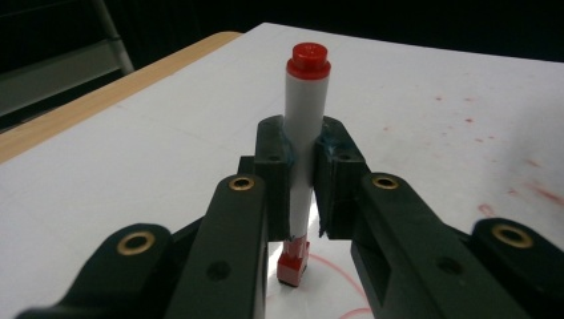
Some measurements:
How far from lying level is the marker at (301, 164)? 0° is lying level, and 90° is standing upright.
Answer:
78°
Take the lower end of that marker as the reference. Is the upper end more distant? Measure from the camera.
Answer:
No
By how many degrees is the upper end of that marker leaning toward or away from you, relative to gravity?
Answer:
Away by 11°
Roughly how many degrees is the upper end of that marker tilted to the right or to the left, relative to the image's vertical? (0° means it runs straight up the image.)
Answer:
Right by 4°
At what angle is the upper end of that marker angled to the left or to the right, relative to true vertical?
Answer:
Right by 5°
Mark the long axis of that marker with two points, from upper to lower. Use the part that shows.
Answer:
(309, 42) and (293, 286)
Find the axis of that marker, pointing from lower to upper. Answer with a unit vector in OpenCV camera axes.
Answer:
[0.02, -0.85, -0.52]
